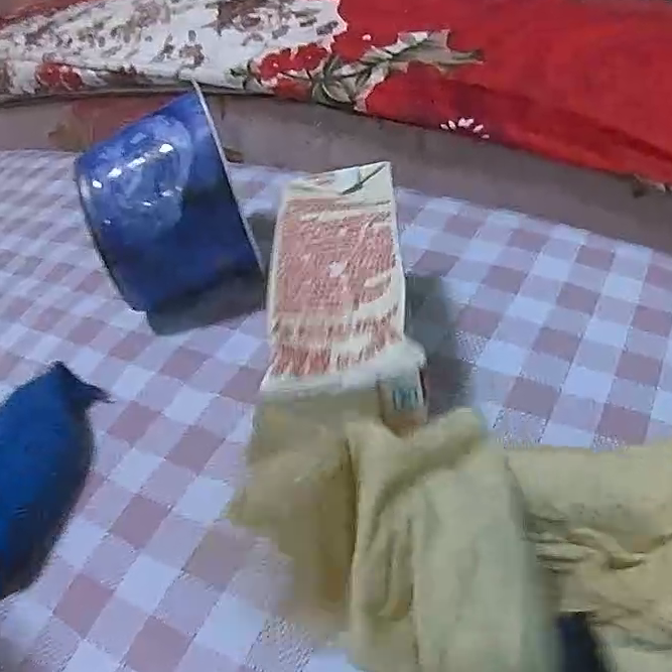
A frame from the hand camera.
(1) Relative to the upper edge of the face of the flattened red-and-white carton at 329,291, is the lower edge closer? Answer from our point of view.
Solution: yes
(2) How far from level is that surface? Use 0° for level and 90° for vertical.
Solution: 2°
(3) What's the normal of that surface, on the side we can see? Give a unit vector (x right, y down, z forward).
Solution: [-0.16, -0.76, -0.63]
